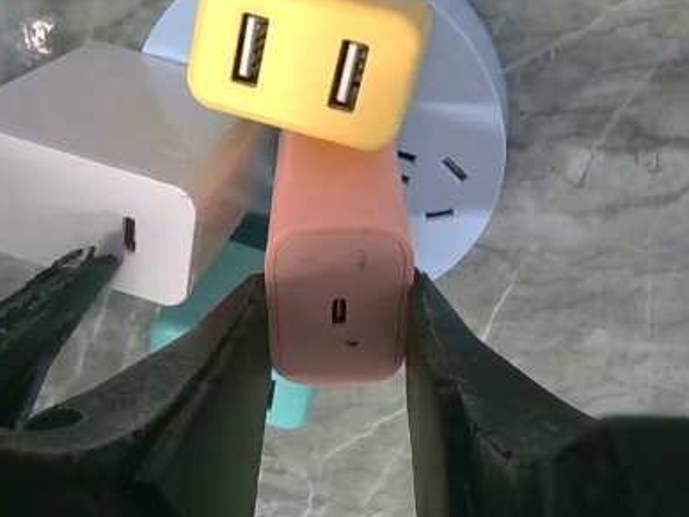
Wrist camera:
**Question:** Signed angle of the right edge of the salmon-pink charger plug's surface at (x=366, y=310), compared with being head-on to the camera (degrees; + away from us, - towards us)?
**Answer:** 3

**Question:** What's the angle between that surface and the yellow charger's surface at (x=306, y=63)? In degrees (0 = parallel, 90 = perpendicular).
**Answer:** 14 degrees

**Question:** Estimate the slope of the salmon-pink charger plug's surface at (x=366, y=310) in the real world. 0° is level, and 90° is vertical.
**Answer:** 12 degrees

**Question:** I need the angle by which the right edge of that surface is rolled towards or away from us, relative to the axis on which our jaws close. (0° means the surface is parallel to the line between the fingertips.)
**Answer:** away from us by 2 degrees

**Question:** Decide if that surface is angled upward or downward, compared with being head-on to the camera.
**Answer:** downward

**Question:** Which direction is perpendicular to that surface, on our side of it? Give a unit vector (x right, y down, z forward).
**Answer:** (0.01, 0.60, -0.80)

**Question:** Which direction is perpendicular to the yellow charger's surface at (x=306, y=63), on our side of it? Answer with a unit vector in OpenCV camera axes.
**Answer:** (-0.15, 0.44, -0.89)

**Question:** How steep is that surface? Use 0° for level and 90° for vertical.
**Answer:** 7 degrees

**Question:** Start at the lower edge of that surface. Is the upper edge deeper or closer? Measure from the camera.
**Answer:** closer

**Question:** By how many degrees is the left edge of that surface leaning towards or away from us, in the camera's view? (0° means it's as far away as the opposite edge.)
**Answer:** away from us by 12 degrees

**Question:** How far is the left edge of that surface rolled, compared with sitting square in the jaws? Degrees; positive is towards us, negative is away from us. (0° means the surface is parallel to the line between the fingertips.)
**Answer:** -6

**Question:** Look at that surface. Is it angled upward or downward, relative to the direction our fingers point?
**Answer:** upward

